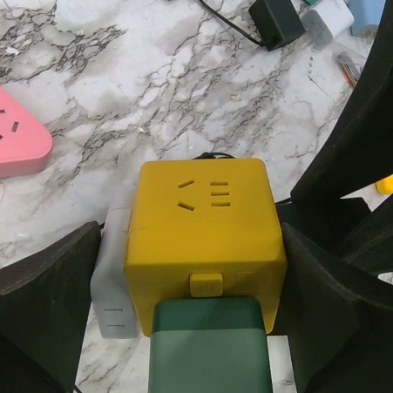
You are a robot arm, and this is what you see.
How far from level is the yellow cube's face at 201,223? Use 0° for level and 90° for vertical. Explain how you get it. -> Normal (right, down, forward): (-0.03, -0.73, -0.69)
Up: (0.37, -0.09, -0.93)
Result: 46°.
